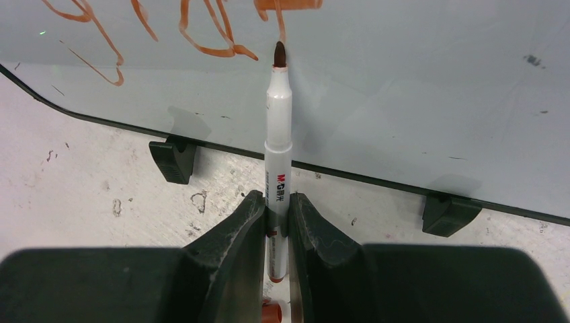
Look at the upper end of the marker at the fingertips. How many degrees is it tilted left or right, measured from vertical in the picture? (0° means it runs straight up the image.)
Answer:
0°
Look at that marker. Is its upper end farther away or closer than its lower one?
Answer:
Closer
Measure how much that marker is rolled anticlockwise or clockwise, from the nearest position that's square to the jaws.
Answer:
Clockwise by 1°
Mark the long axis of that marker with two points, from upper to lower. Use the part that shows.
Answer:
279,41 and 277,282
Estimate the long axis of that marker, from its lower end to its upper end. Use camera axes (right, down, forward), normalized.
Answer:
(0.02, -0.80, -0.59)
